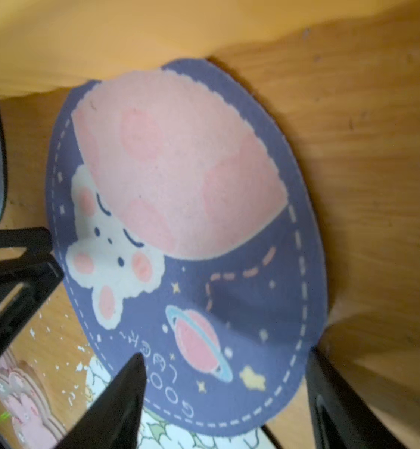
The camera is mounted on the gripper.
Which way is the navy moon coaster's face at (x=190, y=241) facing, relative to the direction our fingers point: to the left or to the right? To the left.
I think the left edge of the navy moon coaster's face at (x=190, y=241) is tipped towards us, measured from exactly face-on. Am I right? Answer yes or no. No.
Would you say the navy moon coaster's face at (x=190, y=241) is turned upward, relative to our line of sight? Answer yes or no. No.
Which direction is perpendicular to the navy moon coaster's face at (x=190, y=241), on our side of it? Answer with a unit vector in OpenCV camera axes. [-0.52, 0.23, -0.82]
